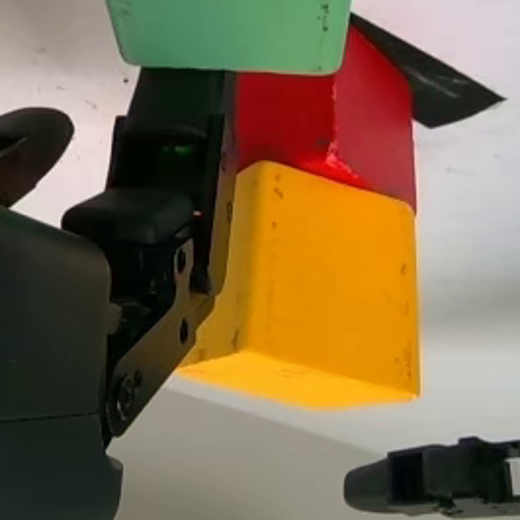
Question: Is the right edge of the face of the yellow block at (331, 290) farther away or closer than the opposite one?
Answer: Farther away.

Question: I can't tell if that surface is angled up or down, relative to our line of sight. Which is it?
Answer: Up.

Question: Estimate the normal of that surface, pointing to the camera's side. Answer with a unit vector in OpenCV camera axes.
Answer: (0.47, -0.21, -0.86)

